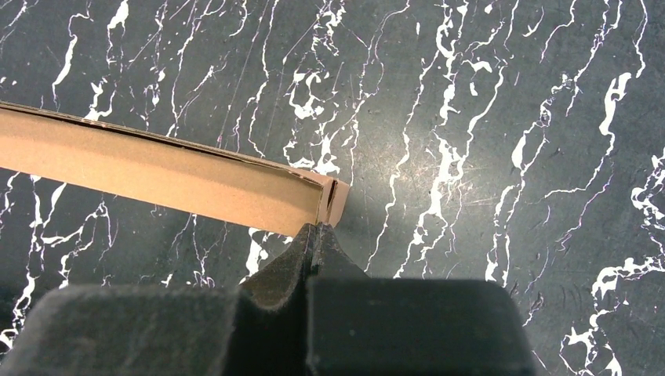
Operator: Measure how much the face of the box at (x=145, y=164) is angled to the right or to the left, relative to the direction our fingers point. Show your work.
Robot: Normal (right, down, forward): (-0.10, 0.16, -0.98)
Fingers: (-0.01, -0.76, 0.65)
Result: 8 degrees to the left
